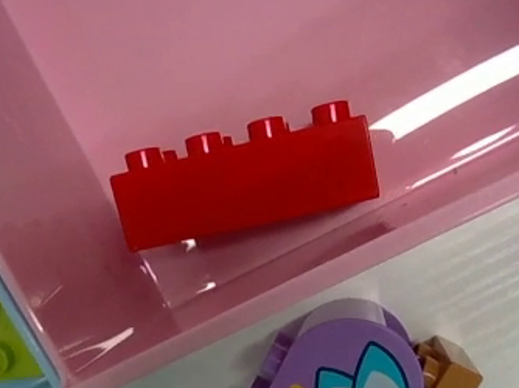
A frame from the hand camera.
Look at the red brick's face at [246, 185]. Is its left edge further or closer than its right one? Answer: Further.
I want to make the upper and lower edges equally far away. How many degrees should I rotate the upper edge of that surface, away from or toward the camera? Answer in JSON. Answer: {"turn": "toward", "degrees": 2}
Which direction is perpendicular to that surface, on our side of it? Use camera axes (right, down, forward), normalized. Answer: (-0.14, -0.02, -0.99)
